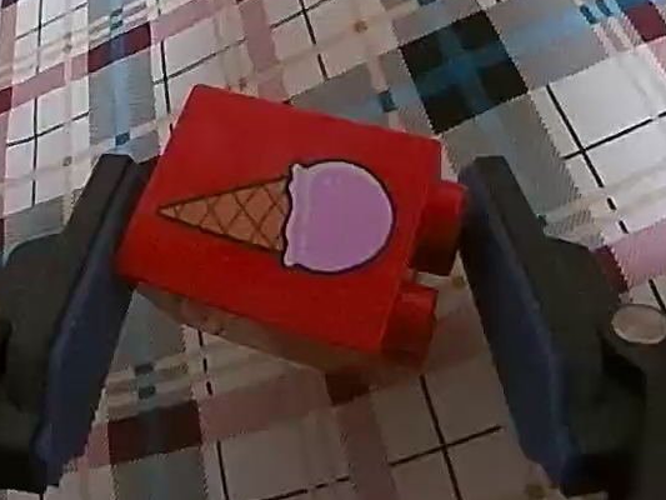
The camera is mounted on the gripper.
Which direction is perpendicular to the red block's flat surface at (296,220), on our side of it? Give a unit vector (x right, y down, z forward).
[-0.08, -0.31, -0.95]
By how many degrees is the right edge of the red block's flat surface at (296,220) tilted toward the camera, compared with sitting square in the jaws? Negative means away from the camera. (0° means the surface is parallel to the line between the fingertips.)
7
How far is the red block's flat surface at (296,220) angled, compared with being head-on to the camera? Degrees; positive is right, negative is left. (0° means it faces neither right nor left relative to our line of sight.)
-7
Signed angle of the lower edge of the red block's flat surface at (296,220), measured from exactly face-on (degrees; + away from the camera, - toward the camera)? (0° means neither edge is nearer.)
-20
